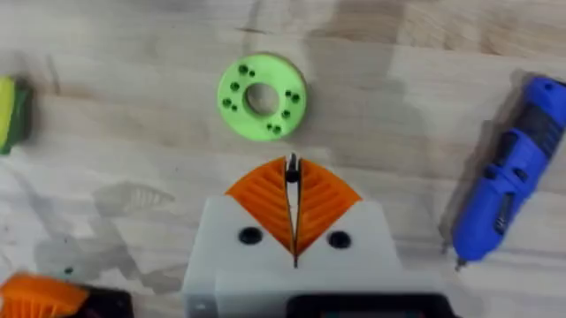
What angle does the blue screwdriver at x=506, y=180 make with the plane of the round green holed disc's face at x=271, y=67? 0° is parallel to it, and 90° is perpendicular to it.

3°

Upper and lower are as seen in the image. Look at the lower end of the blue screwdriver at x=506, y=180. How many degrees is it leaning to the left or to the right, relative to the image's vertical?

29° left

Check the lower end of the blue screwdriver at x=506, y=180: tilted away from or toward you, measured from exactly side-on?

away

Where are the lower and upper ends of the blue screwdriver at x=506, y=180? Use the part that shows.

x=457, y=270 and x=561, y=80

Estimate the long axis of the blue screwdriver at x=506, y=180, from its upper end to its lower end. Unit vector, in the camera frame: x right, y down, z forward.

[-0.23, 0.90, 0.38]

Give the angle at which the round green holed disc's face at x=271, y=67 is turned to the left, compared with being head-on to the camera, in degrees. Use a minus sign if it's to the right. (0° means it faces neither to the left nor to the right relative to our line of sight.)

7

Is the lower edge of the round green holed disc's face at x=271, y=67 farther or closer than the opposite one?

farther

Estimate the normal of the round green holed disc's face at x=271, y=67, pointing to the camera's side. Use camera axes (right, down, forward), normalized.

[-0.08, 0.41, -0.91]

